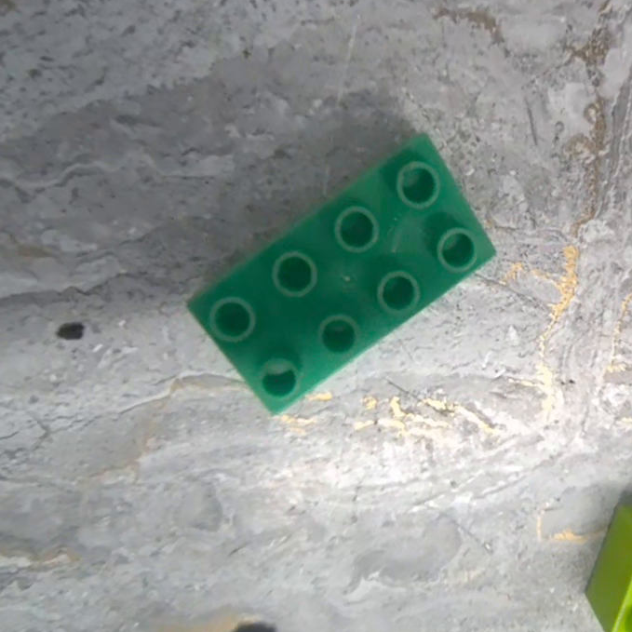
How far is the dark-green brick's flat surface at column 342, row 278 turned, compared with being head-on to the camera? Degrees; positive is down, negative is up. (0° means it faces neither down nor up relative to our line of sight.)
10

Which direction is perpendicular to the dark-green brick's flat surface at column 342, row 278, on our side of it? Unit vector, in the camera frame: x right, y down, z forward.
[-0.03, 0.23, -0.97]

